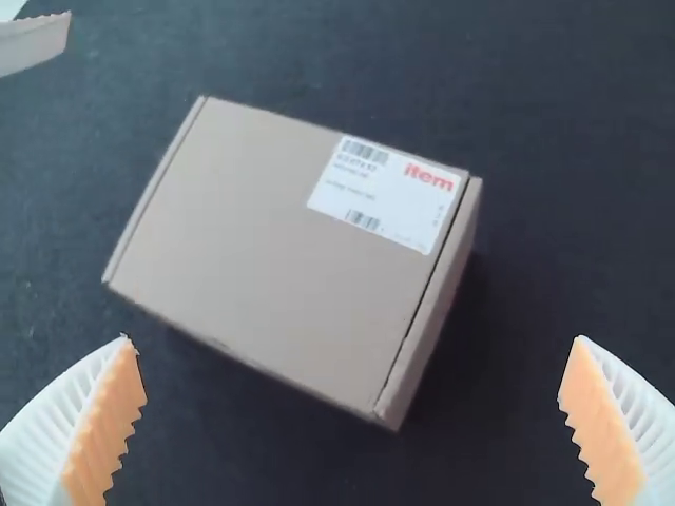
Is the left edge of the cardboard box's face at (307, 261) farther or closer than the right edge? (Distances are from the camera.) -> farther
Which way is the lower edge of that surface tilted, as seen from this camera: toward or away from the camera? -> toward
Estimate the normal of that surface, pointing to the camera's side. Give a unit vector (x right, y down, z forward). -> [-0.18, -0.33, -0.93]
